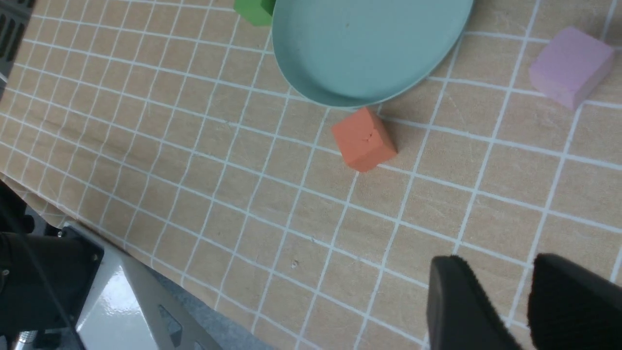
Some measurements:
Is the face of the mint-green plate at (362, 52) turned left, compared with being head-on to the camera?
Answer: Yes.
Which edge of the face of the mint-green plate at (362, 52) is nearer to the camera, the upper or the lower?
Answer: Lower.
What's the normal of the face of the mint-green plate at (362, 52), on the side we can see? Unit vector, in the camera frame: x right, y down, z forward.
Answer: x=-0.49, y=-0.19, z=-0.85
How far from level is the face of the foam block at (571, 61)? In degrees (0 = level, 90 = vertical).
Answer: 1°.
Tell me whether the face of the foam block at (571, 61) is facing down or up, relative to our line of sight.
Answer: Up.
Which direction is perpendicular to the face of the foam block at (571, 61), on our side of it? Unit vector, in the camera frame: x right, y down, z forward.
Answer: x=-0.50, y=-0.19, z=-0.84
